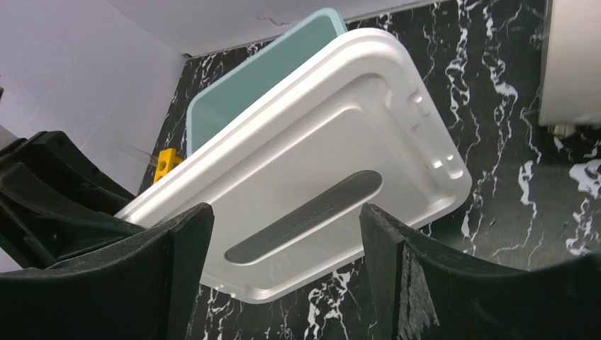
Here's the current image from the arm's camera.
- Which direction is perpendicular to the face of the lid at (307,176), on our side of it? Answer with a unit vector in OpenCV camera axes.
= x=0.16, y=0.67, z=-0.73
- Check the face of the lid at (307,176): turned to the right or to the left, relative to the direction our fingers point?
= To the right.
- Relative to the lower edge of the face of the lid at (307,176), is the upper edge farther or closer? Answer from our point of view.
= Closer.
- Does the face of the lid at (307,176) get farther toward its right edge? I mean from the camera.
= Yes.
